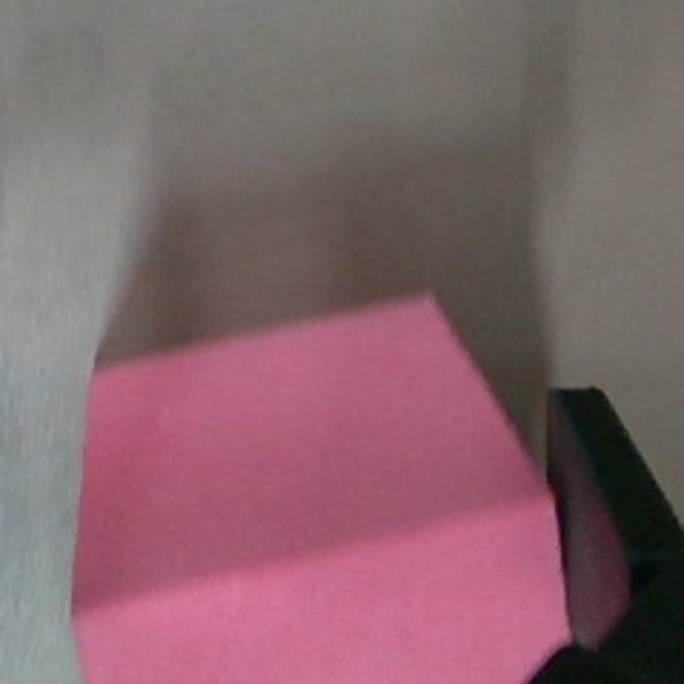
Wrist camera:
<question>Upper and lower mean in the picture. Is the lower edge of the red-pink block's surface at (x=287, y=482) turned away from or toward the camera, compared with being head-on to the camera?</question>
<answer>toward the camera</answer>
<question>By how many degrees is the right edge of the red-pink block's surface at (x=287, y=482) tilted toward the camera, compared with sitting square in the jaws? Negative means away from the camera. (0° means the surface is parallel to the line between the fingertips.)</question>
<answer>7</answer>
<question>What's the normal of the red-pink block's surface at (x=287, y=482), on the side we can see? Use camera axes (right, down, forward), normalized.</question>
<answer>(-0.12, -0.90, -0.42)</answer>
